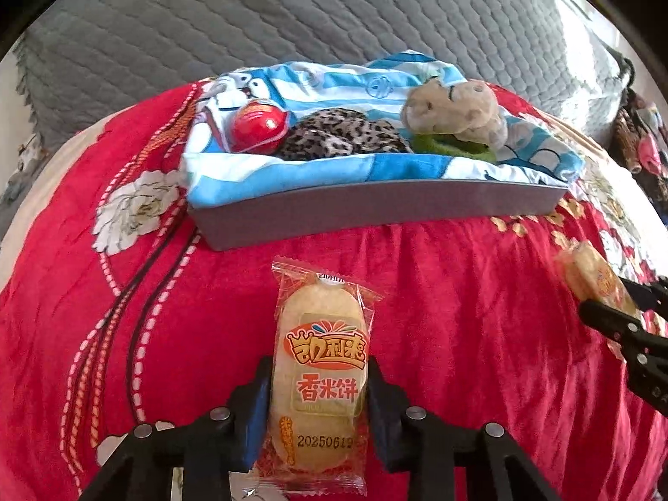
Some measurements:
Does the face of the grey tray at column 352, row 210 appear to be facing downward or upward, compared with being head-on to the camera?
down
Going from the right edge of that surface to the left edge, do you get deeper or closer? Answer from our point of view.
closer
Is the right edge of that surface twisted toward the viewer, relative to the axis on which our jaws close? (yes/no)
no
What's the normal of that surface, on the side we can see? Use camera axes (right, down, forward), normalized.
(0.21, 0.79, -0.58)
